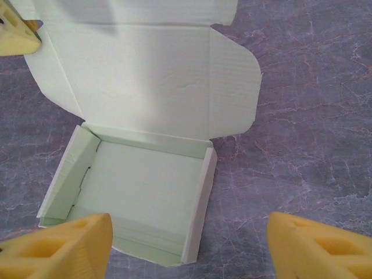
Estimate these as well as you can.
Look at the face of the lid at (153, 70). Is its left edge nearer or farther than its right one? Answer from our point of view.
Farther.
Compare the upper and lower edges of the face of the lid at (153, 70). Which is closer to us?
Upper.
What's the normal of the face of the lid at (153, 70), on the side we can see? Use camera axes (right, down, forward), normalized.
x=-0.32, y=0.66, z=-0.68
